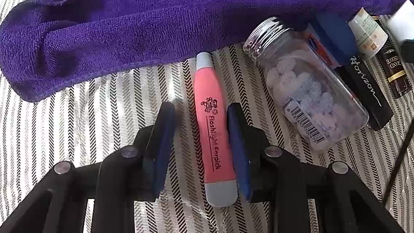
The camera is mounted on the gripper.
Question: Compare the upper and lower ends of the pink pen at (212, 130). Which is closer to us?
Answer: lower

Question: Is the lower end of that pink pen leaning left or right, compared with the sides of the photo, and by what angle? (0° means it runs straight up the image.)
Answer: right by 7 degrees

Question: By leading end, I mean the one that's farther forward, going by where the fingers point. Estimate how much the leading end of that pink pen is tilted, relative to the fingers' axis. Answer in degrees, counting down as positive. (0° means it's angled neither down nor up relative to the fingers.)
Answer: -45

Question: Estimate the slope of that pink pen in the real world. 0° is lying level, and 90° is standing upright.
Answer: 1 degree

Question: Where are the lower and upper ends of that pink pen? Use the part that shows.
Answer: (222, 206) and (203, 52)

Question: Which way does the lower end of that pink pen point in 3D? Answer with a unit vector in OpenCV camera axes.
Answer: (0.11, 0.97, -0.22)

